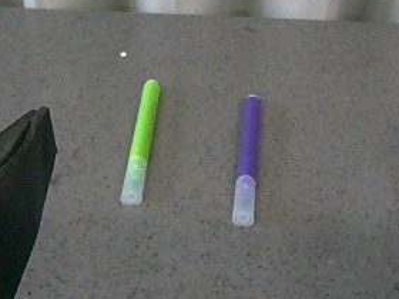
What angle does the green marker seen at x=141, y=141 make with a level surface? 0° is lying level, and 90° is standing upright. 4 deg
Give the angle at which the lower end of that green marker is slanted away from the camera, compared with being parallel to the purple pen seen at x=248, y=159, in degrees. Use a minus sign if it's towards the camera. 2
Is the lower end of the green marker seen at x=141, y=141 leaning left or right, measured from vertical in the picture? left
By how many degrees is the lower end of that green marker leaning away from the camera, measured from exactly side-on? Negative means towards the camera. -41
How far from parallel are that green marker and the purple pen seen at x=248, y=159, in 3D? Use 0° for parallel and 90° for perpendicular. 5 deg
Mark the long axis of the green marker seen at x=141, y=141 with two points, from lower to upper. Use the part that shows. x=130, y=205 and x=153, y=80
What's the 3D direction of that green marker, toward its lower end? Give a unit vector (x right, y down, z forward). (-0.06, 0.76, -0.65)
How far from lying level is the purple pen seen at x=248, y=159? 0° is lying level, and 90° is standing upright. 1 deg
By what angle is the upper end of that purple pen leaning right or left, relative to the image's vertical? 4 deg right
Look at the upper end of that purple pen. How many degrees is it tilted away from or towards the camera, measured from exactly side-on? 44 deg away from the camera
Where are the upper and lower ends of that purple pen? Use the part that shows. x=253, y=95 and x=243, y=226
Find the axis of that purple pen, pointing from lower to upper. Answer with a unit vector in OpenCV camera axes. (0.12, -0.71, 0.69)
